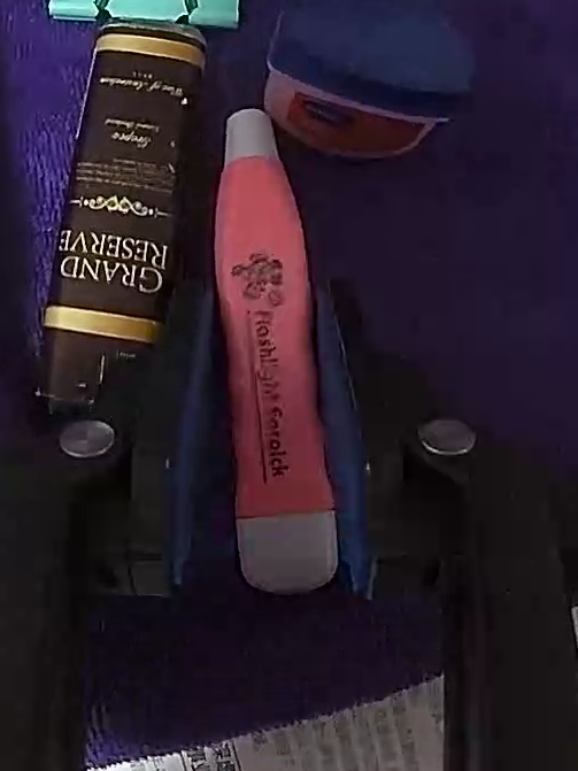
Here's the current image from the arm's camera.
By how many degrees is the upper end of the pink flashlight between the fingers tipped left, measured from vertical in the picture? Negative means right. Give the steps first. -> Ends: upper x=250, y=109; lower x=292, y=594
Result: 5
